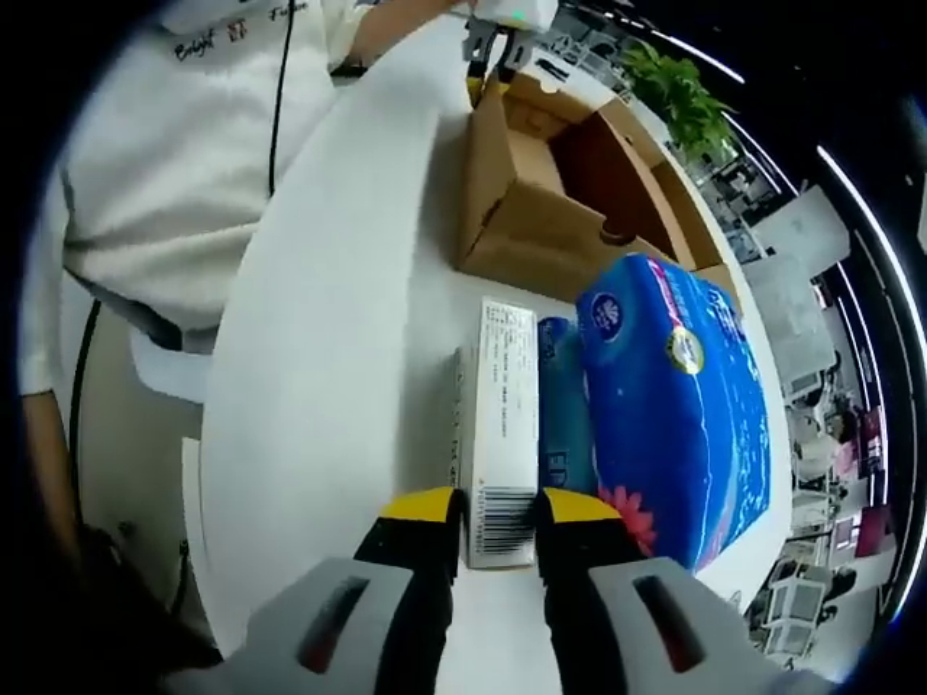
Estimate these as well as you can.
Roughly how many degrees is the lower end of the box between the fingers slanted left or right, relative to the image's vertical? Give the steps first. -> Ends: lower (498, 570); upper (509, 299)
Result: Left by 2°.
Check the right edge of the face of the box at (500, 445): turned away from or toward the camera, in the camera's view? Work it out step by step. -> Normal (right, down, forward): [0.14, -0.33, -0.93]
Result: Away.
